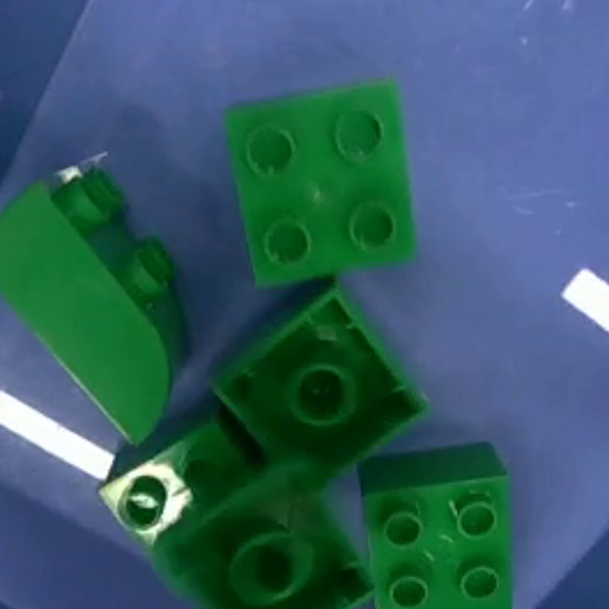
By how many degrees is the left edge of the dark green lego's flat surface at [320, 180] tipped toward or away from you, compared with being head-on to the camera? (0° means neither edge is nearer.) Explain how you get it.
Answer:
Normal (right, down, forward): [-0.01, 0.15, -0.99]
Result: Toward by 1 degree.
